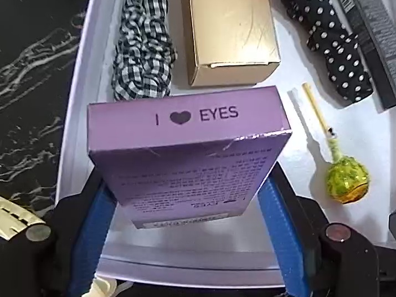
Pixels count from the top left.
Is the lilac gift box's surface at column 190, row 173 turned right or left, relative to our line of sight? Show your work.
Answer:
Normal (right, down, forward): (0.11, 0.88, -0.46)
Result: Right
